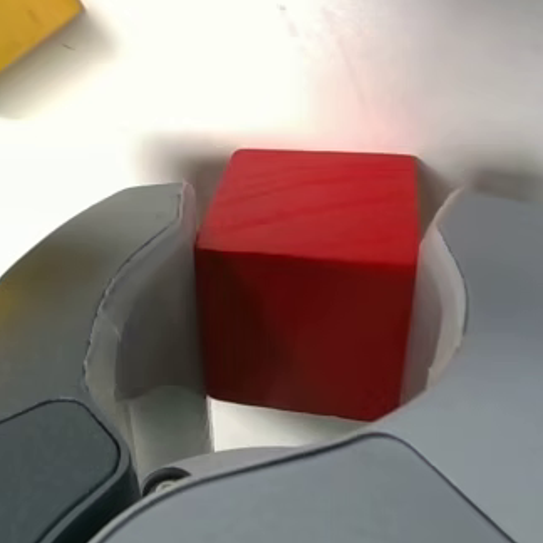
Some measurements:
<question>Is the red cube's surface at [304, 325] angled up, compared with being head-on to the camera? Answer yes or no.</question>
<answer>No.</answer>
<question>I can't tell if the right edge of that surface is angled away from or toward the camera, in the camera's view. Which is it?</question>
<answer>Toward.</answer>
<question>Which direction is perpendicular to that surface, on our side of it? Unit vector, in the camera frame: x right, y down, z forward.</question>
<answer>[-0.16, 0.50, -0.85]</answer>
